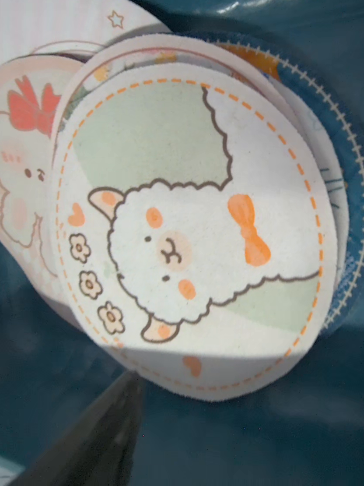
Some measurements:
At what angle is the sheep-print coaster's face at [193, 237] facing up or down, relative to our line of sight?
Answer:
Down by 15 degrees.
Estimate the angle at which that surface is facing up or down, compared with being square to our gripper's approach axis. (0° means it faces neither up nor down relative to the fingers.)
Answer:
Up by 15 degrees.
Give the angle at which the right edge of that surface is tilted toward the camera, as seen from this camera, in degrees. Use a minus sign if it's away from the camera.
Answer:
29
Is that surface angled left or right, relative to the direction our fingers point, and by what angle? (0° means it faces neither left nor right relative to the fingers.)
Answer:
Left by 16 degrees.
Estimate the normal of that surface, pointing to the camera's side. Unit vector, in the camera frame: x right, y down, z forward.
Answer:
(-0.50, 0.25, -0.83)
